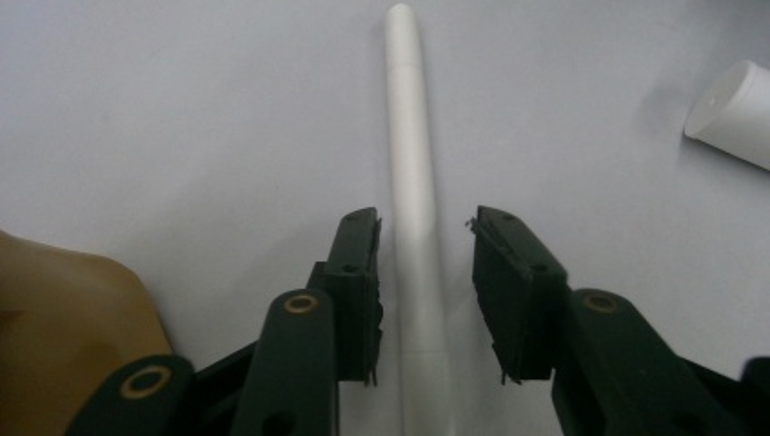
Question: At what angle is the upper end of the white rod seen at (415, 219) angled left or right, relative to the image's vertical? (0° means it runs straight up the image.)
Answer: left by 5 degrees

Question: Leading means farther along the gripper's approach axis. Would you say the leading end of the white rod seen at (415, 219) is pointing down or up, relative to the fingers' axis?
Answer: up

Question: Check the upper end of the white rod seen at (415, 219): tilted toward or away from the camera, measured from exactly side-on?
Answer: away from the camera

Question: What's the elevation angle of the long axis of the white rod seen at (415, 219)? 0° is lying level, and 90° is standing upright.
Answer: 0 degrees

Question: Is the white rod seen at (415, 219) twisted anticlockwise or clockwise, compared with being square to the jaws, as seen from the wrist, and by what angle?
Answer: anticlockwise by 4 degrees

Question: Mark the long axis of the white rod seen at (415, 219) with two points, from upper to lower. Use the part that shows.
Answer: (396, 4) and (432, 435)

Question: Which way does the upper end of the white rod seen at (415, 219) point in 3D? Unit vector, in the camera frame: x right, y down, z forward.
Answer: [-0.05, -0.94, 0.35]

